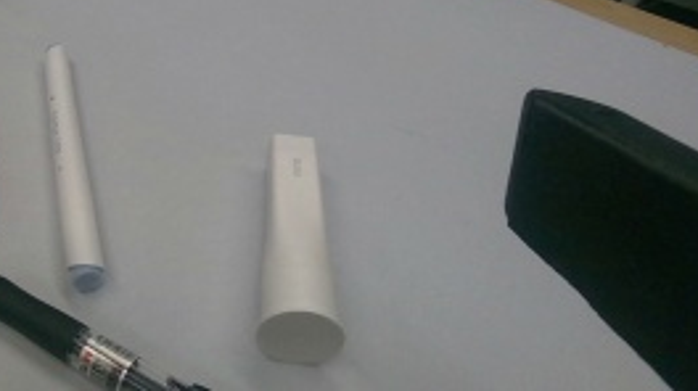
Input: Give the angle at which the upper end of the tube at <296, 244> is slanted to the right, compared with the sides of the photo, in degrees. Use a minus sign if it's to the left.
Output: -2
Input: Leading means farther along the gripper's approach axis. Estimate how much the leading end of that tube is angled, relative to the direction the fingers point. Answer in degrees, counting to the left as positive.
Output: -8
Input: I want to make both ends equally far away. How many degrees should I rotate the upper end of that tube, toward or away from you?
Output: Turn it toward me by 44°
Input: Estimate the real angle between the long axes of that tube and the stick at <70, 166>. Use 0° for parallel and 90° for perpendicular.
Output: 22°
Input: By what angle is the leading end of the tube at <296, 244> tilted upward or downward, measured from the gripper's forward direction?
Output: Up by 14°
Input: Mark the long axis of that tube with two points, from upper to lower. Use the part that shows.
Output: <292, 135> and <300, 365>
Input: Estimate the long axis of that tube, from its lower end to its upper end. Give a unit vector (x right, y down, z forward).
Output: x=-0.08, y=-0.69, z=0.72
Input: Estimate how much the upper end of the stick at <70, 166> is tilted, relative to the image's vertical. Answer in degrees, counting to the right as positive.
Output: -7
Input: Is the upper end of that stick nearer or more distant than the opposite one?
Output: More distant
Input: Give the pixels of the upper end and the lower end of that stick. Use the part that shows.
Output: <55, 46> and <87, 293>
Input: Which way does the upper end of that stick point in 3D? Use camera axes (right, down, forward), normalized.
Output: x=-0.43, y=-0.69, z=0.57
